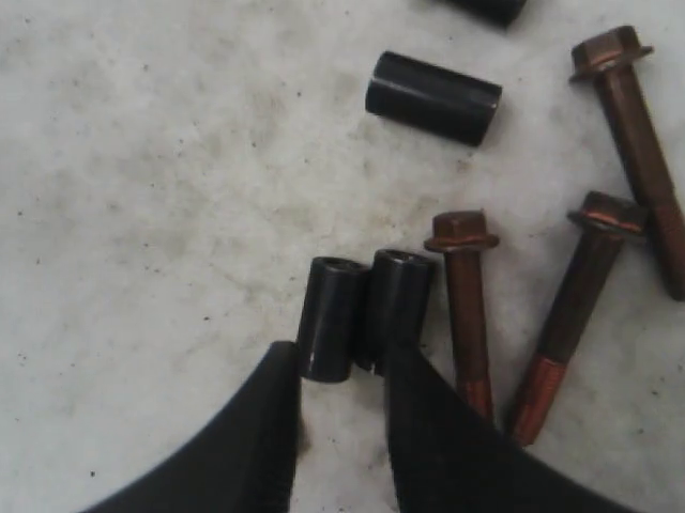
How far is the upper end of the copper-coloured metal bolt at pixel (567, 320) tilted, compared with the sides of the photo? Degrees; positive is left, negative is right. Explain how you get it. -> Ends: upper (618, 198); lower (518, 442)
Result: -22
